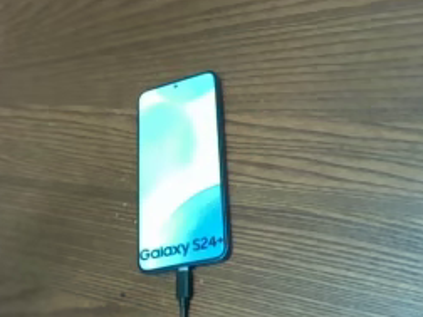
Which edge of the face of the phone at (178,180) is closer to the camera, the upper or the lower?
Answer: Lower.
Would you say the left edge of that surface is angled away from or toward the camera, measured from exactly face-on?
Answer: Away.
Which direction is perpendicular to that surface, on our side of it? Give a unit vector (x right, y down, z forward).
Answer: x=-0.46, y=-0.36, z=-0.81
